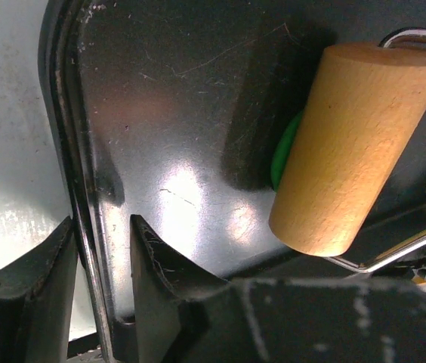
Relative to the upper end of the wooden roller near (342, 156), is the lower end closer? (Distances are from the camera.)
No.

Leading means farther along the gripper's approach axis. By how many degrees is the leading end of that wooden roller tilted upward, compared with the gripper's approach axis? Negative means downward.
70

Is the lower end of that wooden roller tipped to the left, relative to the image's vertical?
Yes.

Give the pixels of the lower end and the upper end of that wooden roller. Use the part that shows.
(309, 254) and (382, 43)

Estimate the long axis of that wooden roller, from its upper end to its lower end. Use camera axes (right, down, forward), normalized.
(-0.10, 0.86, 0.50)

